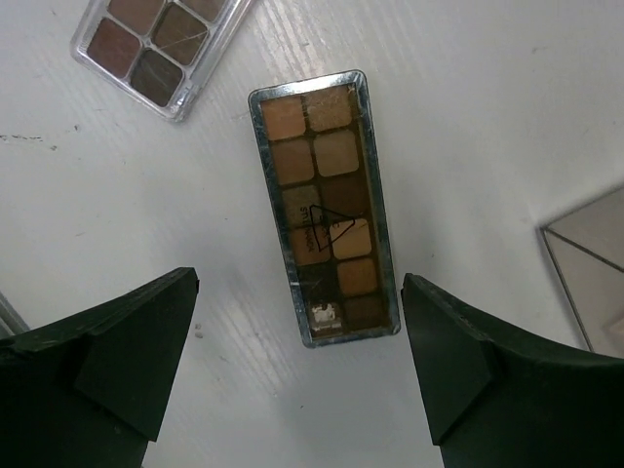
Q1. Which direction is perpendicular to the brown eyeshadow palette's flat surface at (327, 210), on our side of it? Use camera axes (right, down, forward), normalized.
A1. x=0.00, y=0.28, z=-0.96

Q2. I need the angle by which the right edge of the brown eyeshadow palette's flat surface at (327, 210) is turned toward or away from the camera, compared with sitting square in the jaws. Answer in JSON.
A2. {"direction": "none", "degrees": 0}

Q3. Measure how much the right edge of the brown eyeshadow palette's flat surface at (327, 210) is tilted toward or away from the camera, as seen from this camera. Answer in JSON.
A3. {"direction": "away", "degrees": 2}

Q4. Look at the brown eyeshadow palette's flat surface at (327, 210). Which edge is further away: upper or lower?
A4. lower

